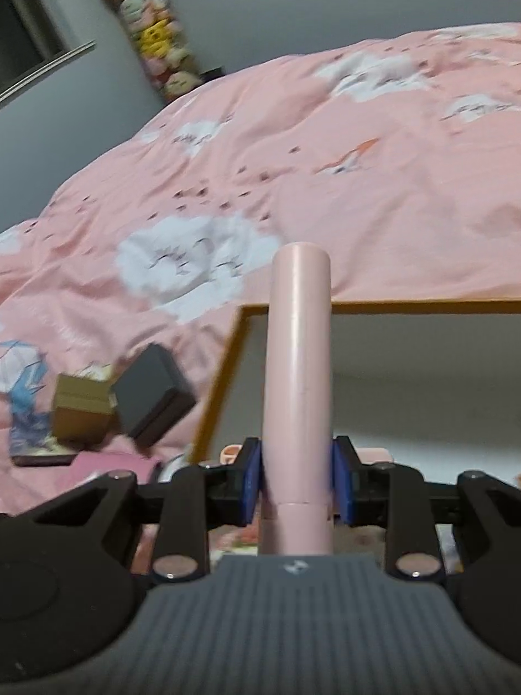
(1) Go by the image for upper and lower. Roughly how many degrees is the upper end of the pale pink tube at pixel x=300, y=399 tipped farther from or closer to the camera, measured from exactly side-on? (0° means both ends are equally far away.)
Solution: farther from the camera by 22 degrees
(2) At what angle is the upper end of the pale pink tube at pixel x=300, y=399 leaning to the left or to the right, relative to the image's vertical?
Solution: 0 degrees
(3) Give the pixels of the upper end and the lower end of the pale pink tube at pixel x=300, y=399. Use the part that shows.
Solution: x=300, y=243 and x=299, y=555
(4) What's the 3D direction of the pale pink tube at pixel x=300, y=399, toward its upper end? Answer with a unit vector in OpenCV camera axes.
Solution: x=0.04, y=-0.90, z=0.44
